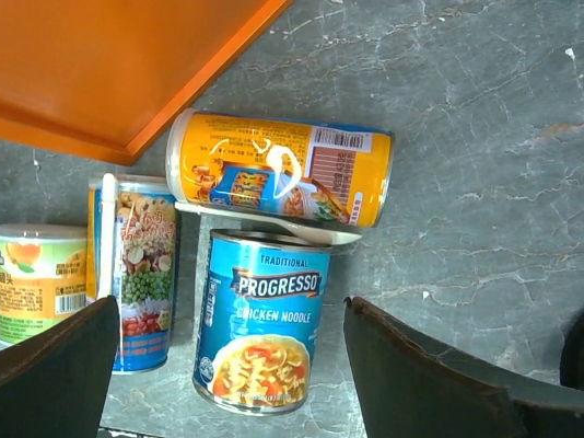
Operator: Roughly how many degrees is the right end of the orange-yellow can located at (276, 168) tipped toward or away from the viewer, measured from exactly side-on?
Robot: toward by 8°
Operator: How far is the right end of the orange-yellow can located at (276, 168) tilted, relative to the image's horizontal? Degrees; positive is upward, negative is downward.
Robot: -7
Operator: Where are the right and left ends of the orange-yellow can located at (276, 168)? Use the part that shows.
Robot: (388, 182) and (166, 155)
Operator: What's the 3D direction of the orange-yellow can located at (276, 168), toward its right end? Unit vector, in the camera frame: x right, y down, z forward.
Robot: x=0.99, y=0.15, z=-0.08
